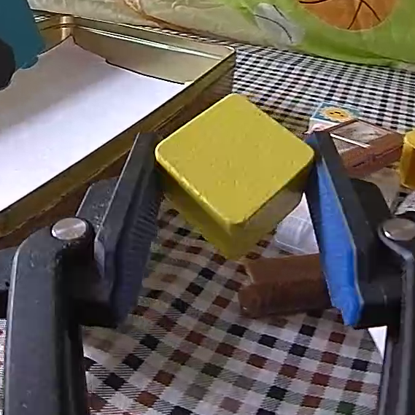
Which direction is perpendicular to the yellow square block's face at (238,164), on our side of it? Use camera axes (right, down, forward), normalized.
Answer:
(-0.02, -0.41, -0.91)
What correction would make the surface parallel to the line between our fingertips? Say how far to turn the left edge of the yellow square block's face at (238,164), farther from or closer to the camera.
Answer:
Turn it 1 degree farther from the camera.
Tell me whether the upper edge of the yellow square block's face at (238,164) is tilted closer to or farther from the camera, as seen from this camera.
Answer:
Farther.
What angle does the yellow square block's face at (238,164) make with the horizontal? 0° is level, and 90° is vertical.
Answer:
28 degrees.
